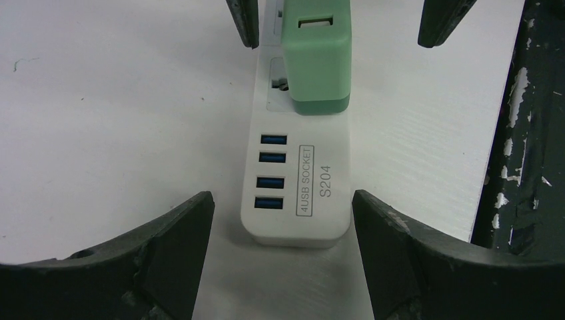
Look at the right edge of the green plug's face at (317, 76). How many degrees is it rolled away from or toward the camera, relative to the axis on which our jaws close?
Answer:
Toward by 4 deg
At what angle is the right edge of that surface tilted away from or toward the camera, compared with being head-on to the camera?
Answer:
Toward by 1 deg
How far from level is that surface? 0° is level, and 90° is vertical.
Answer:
88 deg
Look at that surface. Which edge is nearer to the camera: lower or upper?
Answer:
Upper
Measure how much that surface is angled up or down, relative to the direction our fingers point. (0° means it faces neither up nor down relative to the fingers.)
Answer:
Down by 16 deg
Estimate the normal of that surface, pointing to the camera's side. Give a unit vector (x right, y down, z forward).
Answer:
x=-0.07, y=0.91, z=-0.40
